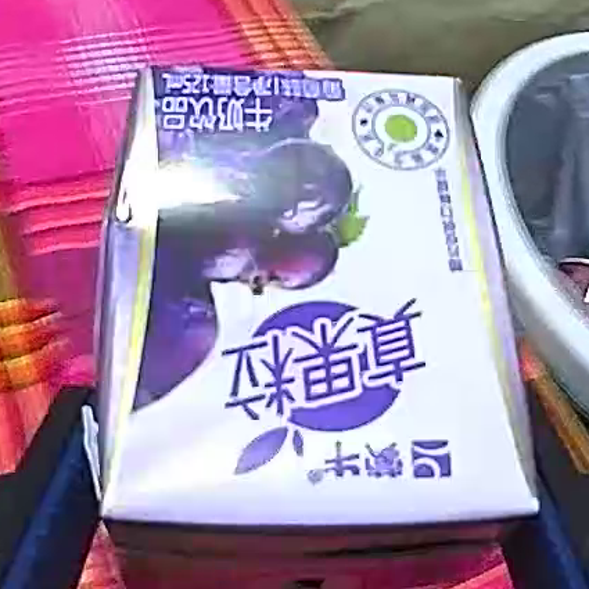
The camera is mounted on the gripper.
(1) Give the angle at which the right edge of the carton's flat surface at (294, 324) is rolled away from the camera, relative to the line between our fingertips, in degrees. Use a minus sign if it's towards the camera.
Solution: 4
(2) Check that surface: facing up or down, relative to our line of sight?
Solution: up
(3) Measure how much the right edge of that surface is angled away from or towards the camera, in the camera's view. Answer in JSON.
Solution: {"direction": "away", "degrees": 6}
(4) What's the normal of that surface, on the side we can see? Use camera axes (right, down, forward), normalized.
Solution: (0.08, -0.52, -0.85)
